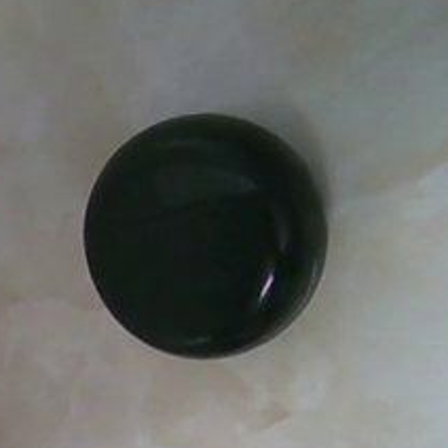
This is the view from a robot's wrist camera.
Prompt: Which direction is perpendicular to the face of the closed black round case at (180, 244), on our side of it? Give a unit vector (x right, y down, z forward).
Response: x=-0.46, y=0.15, z=-0.87

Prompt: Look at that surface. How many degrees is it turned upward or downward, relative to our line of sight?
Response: Downward by 11 degrees

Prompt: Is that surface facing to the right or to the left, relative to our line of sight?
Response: To the left

